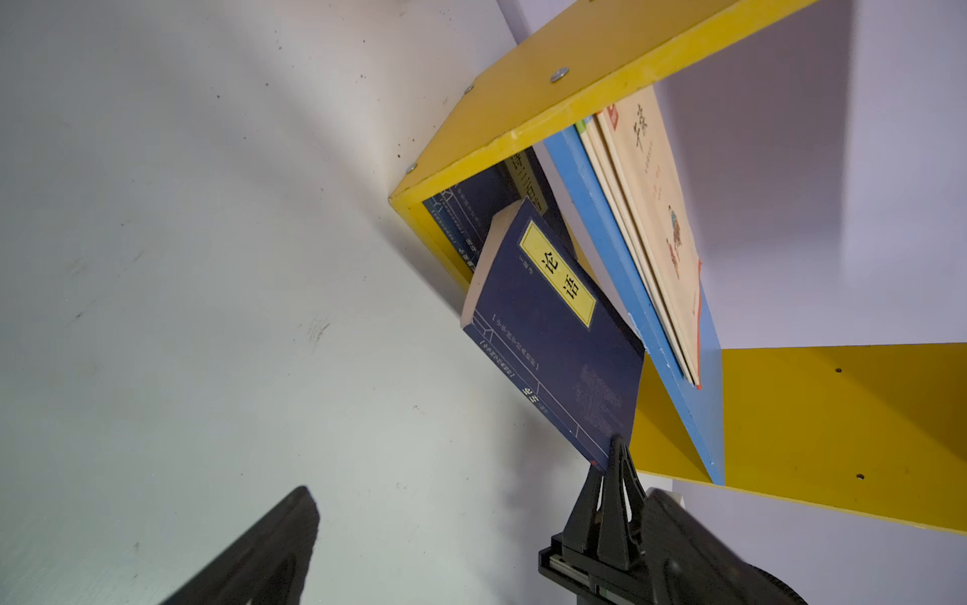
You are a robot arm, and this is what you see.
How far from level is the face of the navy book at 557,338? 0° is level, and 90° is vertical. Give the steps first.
Normal (right, down, forward): x=0.65, y=-0.17, z=-0.74
Up: x=0.75, y=-0.11, z=-0.65
Result: 9°

